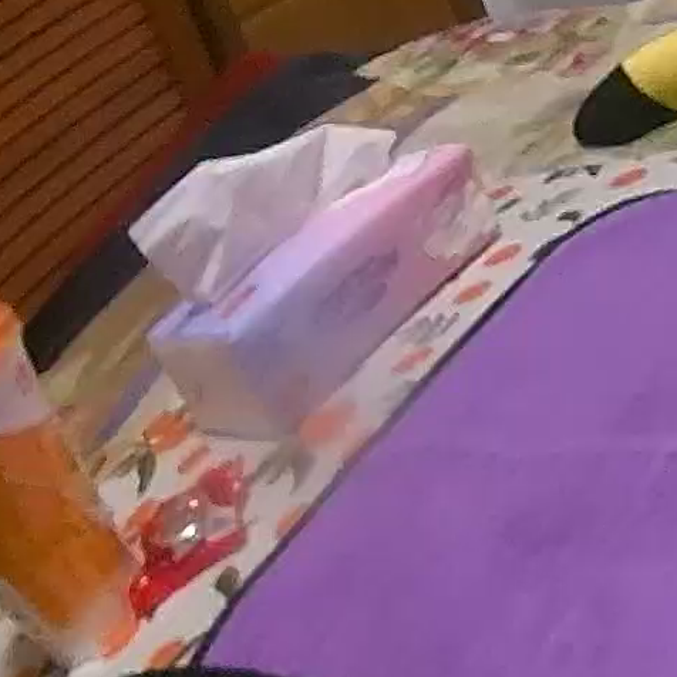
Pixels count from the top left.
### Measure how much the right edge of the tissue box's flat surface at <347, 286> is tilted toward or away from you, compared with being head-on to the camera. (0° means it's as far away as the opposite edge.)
34 degrees away from me.

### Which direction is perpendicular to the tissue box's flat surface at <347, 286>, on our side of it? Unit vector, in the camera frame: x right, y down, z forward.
(0.56, 0.02, -0.83)

